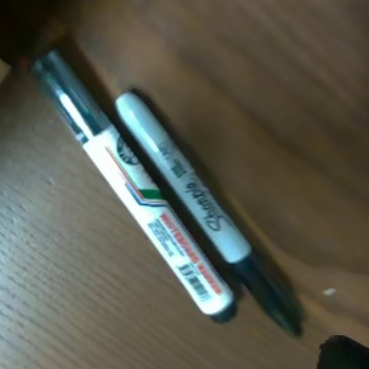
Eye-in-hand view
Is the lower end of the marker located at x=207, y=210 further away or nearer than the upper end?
further away
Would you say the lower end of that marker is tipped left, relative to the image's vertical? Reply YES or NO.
NO
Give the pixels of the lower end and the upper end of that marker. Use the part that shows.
x=299, y=334 and x=120, y=96
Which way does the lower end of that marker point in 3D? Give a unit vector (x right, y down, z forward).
x=0.58, y=0.77, z=0.25
